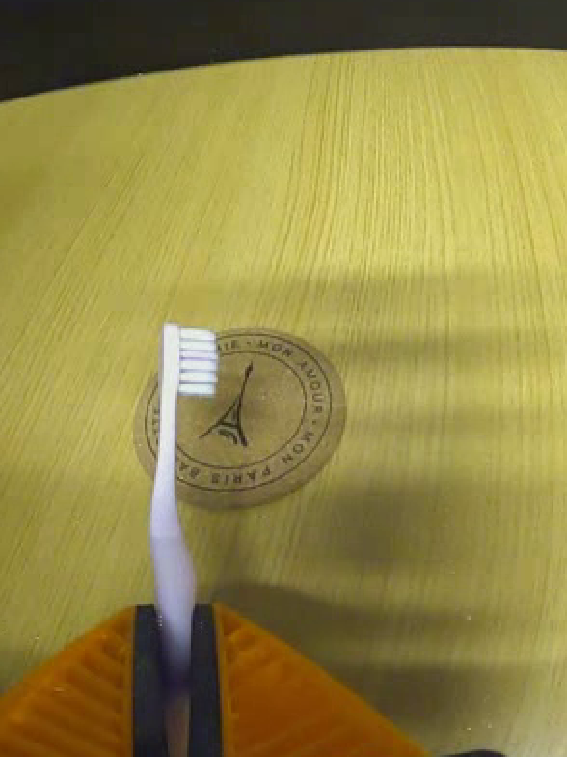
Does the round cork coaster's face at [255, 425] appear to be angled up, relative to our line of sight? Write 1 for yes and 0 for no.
1
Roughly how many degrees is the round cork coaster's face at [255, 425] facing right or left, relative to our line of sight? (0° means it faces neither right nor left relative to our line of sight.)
14 degrees left
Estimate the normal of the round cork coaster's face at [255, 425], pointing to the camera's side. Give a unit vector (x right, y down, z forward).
[-0.18, -0.53, -0.83]
